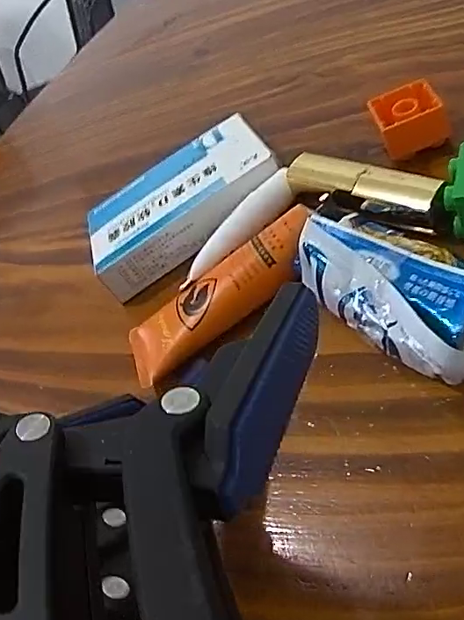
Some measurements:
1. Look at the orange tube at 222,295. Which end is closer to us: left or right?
right
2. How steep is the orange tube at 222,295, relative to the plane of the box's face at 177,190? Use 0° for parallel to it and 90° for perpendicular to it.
7°
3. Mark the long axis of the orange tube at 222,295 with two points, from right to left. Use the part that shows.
315,217 and 131,372
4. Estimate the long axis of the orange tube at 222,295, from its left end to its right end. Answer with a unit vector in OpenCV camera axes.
(0.75, -0.63, -0.20)
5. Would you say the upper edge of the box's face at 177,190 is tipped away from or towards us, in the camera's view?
away
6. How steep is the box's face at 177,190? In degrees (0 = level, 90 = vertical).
0°
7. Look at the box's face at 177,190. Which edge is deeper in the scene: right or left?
left
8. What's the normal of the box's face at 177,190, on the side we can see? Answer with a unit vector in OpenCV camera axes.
(-0.48, -0.57, -0.67)
